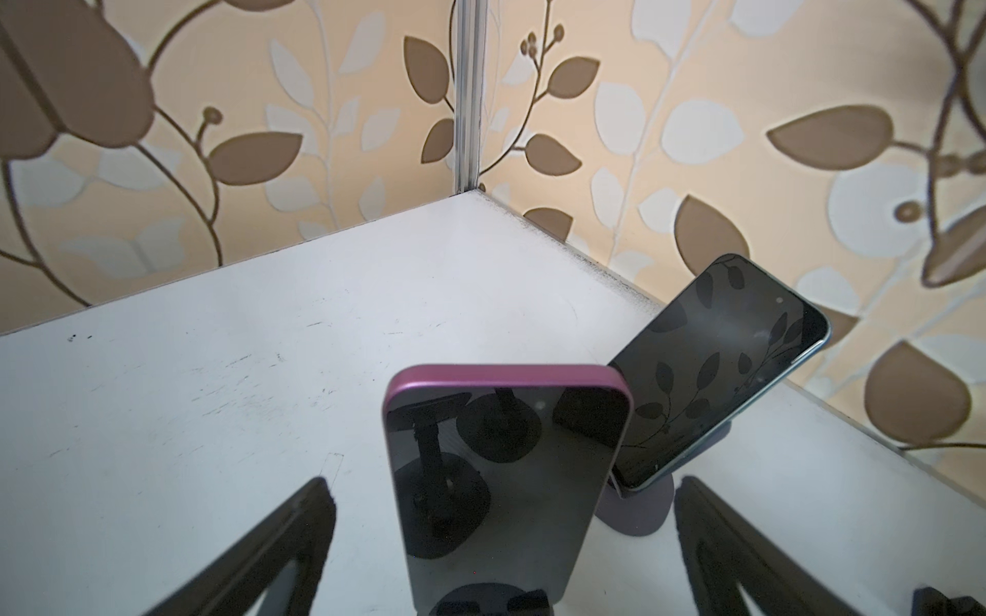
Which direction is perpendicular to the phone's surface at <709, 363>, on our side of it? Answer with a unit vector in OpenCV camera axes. x=-0.69, y=-0.28, z=-0.66
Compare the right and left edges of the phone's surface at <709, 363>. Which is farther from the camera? left
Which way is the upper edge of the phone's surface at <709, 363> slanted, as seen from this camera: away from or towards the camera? away
